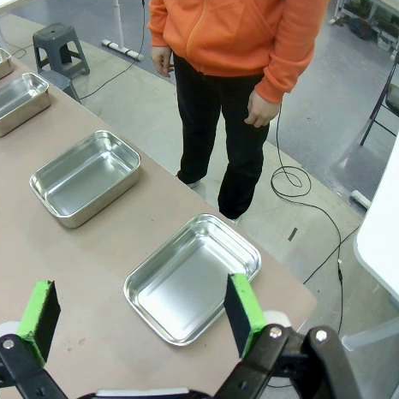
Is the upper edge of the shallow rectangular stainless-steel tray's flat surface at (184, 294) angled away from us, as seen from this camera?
Yes.

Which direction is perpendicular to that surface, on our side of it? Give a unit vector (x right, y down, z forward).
x=0.10, y=-0.55, z=-0.83

